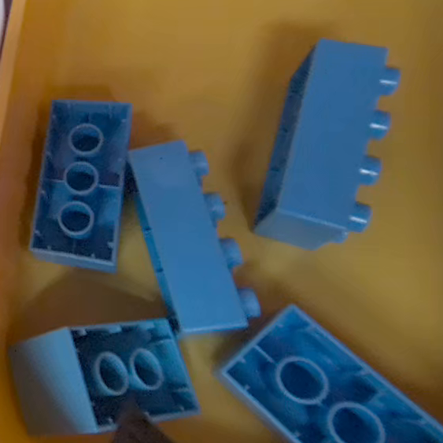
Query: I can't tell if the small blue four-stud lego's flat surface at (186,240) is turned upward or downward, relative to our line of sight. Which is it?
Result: Up
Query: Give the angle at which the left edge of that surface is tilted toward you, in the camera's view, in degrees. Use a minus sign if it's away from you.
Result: 4
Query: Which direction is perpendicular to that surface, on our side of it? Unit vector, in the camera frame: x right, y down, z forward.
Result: [0.12, -0.26, -0.96]
